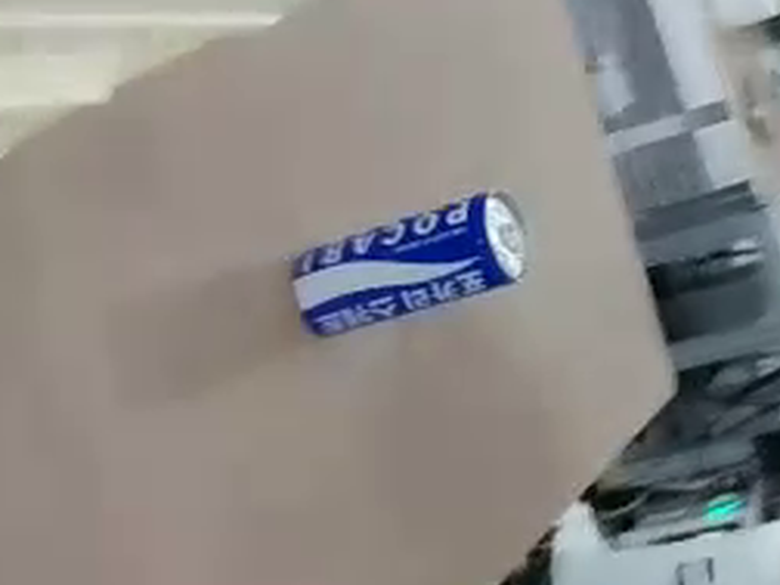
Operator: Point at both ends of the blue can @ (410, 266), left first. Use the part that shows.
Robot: (297, 301) and (524, 233)
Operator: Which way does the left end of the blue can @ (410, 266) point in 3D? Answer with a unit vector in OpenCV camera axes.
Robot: (-0.82, 0.24, 0.52)
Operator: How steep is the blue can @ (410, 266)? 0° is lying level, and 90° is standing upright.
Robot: 90 deg.
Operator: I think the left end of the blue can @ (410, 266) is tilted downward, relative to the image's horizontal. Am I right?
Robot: Yep.
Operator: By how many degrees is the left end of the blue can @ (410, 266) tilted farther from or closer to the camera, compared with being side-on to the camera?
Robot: Farther from the camera by 30 deg.
